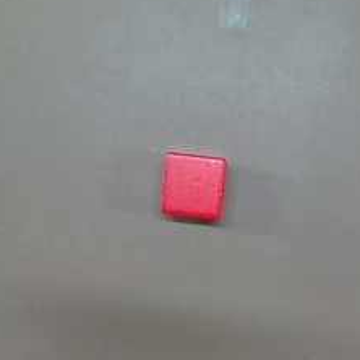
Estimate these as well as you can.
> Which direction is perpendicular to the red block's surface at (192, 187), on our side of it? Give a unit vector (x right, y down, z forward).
(-0.09, 0.03, -1.00)
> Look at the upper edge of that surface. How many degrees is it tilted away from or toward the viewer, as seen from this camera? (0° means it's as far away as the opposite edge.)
Toward by 2°.
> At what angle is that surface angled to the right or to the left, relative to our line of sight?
Left by 4°.
